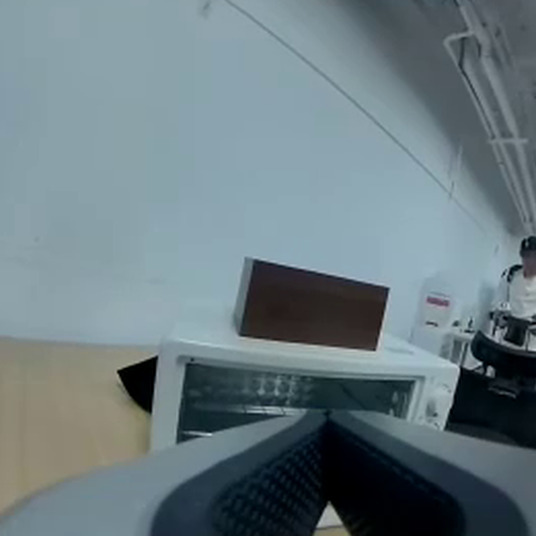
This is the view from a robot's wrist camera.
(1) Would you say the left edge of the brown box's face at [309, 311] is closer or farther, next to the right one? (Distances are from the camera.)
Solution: Closer.
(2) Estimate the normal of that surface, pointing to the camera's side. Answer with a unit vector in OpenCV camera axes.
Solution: [0.18, 0.04, -0.98]
